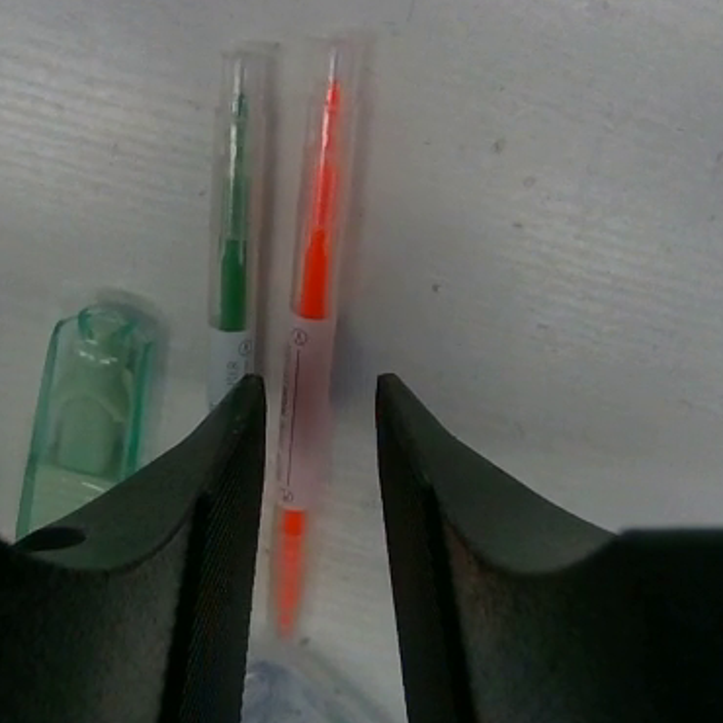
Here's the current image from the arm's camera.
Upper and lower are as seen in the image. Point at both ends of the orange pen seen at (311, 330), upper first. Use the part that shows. (338, 36) and (283, 637)
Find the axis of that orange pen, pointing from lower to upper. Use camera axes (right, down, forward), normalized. x=0.11, y=-0.87, z=-0.47
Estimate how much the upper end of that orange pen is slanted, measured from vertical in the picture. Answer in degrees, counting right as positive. 5
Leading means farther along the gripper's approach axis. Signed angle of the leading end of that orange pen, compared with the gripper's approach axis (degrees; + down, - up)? -63
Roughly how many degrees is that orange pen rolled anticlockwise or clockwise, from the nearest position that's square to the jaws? Clockwise by 6°.
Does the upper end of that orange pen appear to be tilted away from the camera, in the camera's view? No.
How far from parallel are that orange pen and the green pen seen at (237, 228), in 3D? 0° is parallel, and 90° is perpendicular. 3°.
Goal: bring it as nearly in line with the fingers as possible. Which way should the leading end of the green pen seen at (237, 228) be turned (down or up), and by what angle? Turn it down by 60°.
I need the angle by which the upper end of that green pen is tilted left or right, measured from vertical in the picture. Right by 3°.
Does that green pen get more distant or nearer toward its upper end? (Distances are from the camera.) Nearer.
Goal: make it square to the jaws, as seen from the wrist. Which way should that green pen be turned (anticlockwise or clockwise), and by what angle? Turn it anticlockwise by 6°.
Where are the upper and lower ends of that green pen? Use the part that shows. (246, 43) and (228, 408)
